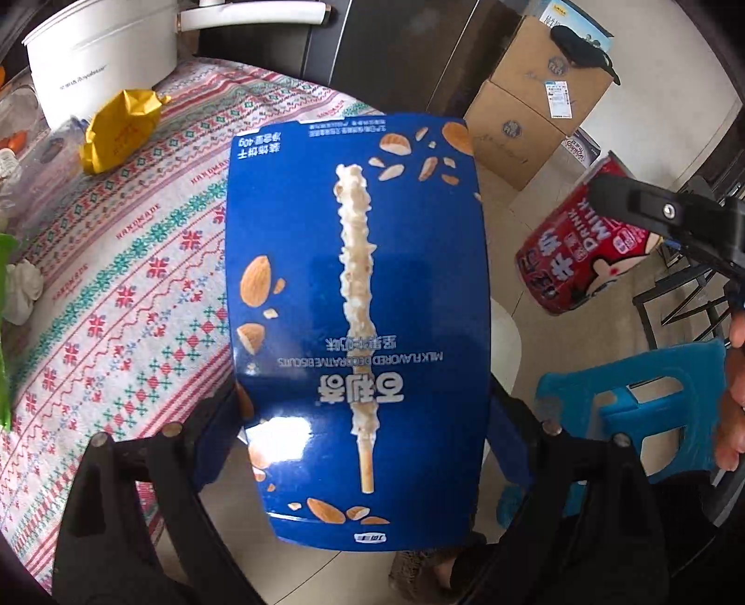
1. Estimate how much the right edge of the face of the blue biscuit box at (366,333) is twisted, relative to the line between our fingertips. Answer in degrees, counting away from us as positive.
-3
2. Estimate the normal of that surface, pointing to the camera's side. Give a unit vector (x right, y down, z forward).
(0.01, 0.03, -1.00)
